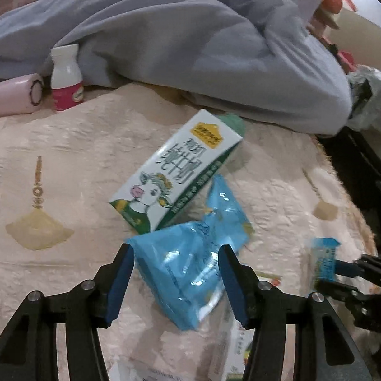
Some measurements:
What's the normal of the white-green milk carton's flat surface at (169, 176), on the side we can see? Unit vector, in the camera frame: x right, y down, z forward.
[0.05, -0.21, -0.98]
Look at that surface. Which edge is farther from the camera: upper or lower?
The upper edge.
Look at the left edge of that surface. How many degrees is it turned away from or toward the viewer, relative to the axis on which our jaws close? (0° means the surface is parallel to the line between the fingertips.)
2 degrees away from the viewer.
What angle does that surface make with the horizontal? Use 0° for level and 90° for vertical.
28 degrees.
